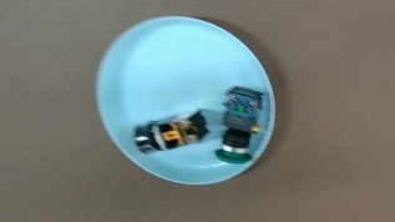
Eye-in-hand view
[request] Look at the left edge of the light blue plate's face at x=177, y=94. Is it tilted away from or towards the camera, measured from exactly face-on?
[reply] away from the camera
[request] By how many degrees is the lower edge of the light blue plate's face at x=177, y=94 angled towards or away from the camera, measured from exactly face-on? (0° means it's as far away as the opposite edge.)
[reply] 14 degrees away from the camera
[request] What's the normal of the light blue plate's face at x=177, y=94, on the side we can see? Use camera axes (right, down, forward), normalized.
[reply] [-0.34, 0.26, -0.90]
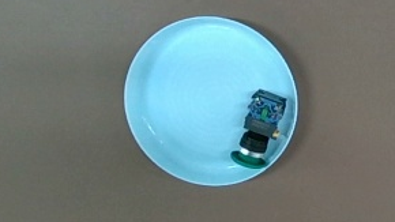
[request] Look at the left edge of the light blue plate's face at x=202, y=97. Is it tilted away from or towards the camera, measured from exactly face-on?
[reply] away from the camera
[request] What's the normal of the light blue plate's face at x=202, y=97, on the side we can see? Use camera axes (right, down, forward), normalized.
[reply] [-0.31, 0.24, -0.92]
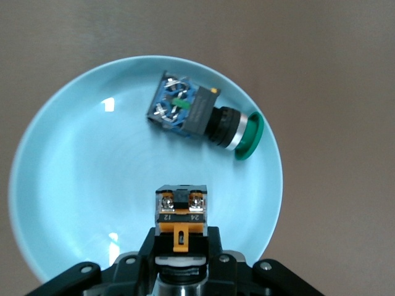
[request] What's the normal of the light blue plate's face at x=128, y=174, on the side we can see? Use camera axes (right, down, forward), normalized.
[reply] [0.23, 0.02, -0.97]
